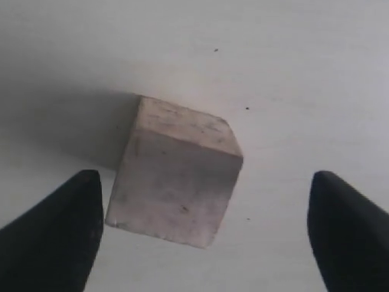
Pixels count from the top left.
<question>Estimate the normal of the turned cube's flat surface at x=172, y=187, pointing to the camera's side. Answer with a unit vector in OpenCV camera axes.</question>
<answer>[0.07, 0.40, -0.91]</answer>
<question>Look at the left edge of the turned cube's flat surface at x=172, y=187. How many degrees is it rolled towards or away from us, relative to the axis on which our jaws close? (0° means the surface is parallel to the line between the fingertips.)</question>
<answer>Towards by 5°</answer>
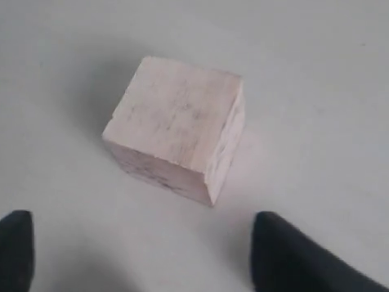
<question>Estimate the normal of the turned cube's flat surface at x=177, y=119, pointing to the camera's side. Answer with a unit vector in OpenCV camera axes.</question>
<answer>[-0.11, -0.41, -0.91]</answer>
